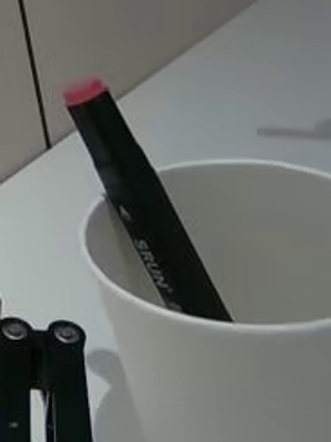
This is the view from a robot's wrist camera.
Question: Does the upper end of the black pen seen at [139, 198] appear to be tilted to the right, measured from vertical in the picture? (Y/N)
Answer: N

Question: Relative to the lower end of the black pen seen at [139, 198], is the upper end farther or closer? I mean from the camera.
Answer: closer

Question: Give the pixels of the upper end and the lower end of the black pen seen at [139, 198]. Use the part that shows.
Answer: [79, 84] and [207, 327]

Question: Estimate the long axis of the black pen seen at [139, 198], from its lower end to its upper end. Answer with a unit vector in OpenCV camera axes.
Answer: x=-0.38, y=-0.86, z=-0.35

